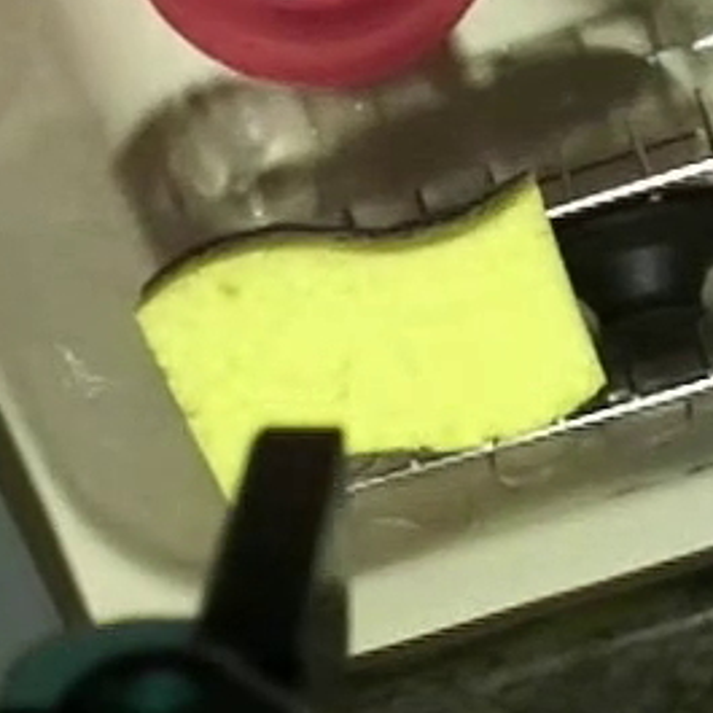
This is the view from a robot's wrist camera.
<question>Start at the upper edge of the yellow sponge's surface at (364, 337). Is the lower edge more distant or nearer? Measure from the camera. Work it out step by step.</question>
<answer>Normal (right, down, forward): (0.03, 0.47, -0.88)
Result: more distant</answer>
